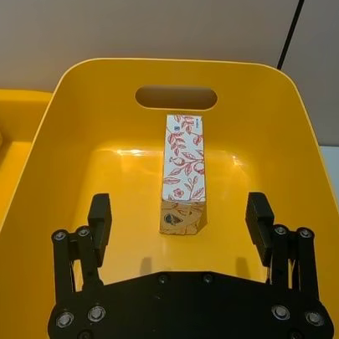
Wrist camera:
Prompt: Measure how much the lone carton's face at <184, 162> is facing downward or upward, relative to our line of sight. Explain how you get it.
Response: Normal (right, down, forward): (0.02, -0.58, -0.81)
Result: Upward by 37 deg.

